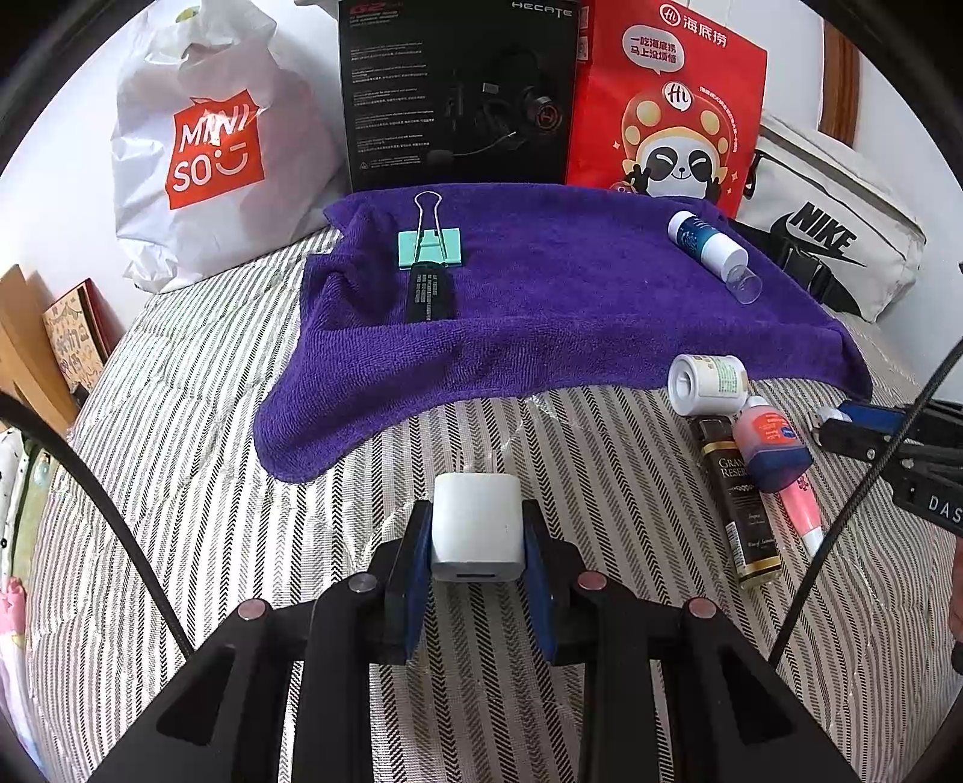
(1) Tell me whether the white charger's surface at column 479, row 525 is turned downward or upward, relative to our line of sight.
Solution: Upward.
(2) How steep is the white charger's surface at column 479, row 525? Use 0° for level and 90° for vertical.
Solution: 6 degrees.
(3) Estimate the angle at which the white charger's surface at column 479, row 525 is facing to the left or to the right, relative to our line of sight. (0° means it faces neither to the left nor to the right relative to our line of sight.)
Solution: 2 degrees to the right.
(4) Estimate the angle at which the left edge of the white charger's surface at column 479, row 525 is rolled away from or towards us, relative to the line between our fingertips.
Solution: 1 degree towards us.
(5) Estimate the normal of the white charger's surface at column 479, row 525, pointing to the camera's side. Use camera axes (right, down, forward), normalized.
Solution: (0.04, -0.61, -0.79)
